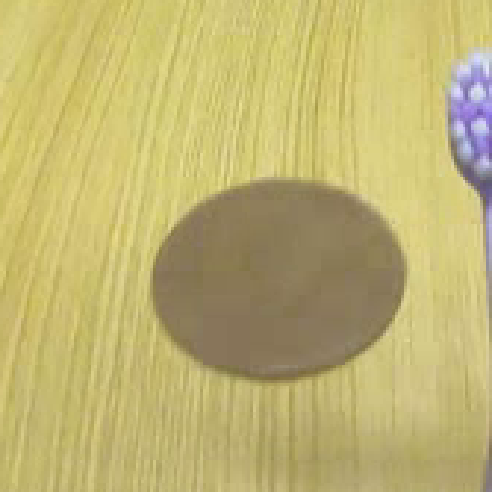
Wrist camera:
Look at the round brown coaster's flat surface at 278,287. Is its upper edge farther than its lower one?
Yes
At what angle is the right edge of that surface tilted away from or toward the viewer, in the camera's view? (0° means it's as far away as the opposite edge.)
5 degrees toward the viewer
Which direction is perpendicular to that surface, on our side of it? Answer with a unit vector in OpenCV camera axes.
(-0.10, -0.60, -0.80)
